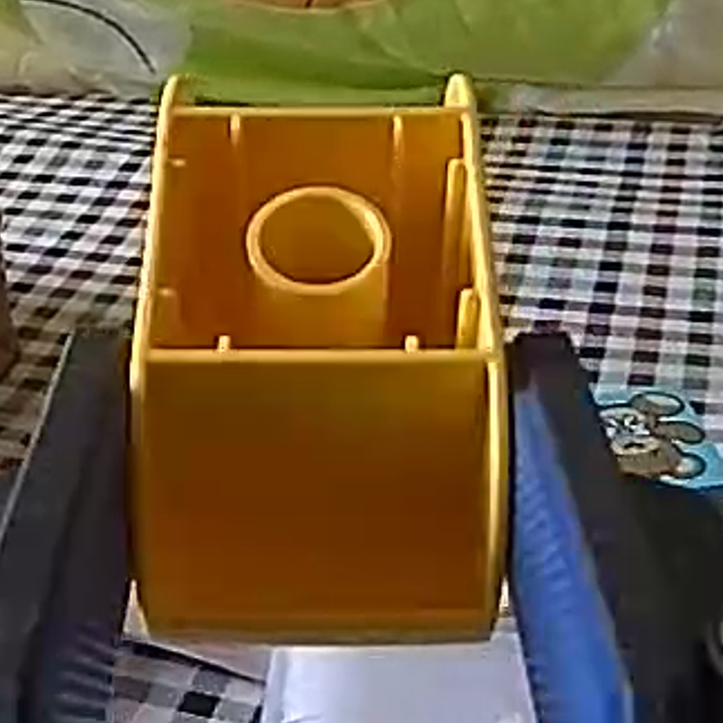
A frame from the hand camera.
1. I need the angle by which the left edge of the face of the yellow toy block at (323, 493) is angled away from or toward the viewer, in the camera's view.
Toward by 5°.
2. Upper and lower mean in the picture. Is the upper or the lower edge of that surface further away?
Lower.
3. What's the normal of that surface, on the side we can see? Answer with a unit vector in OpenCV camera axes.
x=0.11, y=0.38, z=-0.92
